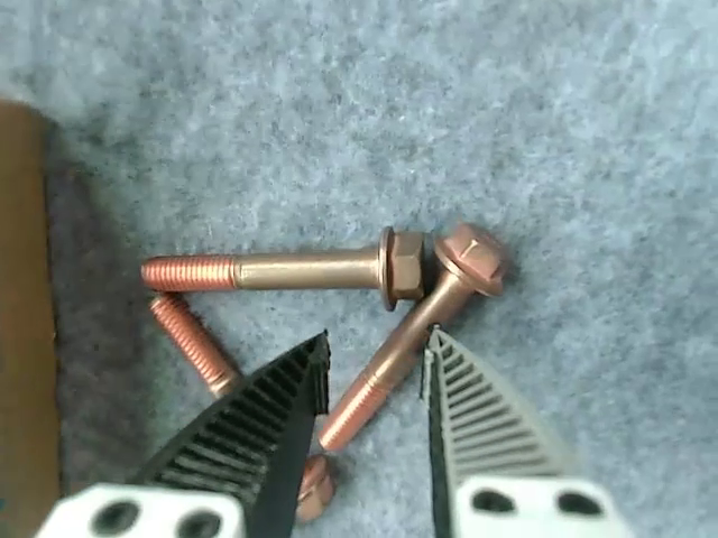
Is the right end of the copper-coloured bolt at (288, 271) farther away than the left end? No
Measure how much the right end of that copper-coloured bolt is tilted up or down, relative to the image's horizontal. Up by 2 degrees
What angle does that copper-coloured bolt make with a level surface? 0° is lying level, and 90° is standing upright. 7 degrees
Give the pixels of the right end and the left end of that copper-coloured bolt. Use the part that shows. (423, 267) and (142, 276)
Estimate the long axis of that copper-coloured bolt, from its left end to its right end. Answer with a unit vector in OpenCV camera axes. (0.96, -0.03, -0.27)
